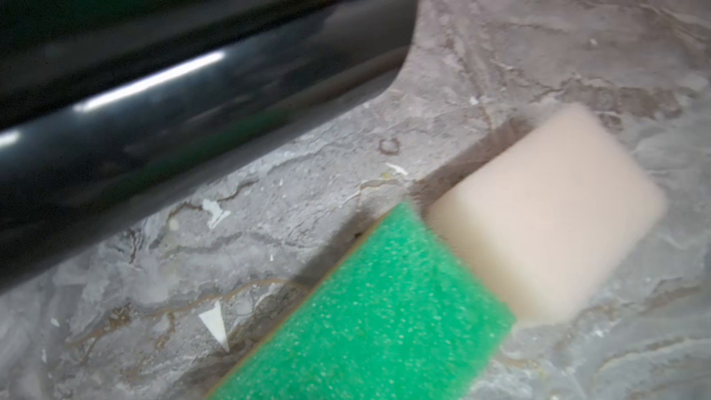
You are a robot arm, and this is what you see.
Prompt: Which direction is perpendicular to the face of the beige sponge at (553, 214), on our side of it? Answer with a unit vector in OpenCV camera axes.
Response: (0.37, -0.48, -0.80)

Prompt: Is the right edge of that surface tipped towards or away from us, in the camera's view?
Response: away from us

